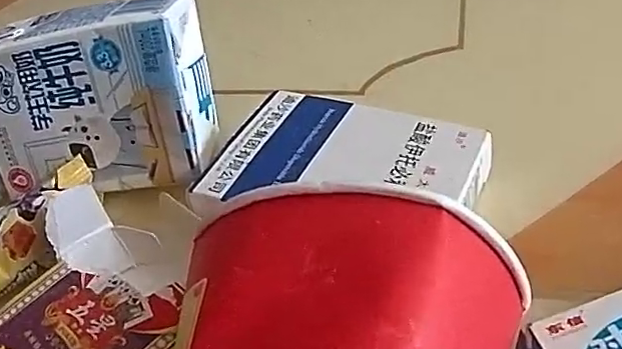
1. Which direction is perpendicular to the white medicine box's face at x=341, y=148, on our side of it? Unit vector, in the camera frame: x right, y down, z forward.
x=-0.13, y=-0.74, z=-0.66
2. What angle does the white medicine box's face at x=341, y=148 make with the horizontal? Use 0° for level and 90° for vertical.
1°
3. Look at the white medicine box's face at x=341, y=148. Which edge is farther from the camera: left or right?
left
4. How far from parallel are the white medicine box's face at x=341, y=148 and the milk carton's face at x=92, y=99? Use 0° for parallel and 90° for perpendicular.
78°
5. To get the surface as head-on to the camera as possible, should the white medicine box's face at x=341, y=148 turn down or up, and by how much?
turn it down by 50°
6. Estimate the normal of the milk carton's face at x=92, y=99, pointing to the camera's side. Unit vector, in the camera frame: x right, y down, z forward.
x=-0.03, y=0.49, z=-0.87
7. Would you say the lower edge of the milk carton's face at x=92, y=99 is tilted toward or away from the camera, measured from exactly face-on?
away
